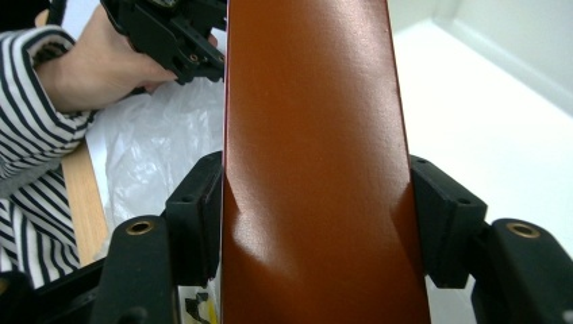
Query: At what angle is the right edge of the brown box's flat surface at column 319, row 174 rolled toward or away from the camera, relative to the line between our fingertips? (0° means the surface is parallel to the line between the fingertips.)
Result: 0°.
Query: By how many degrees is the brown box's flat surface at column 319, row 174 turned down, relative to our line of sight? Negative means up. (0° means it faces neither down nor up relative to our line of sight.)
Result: -11
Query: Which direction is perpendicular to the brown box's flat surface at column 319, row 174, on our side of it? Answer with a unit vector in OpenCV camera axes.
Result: (0.02, -0.24, -0.97)
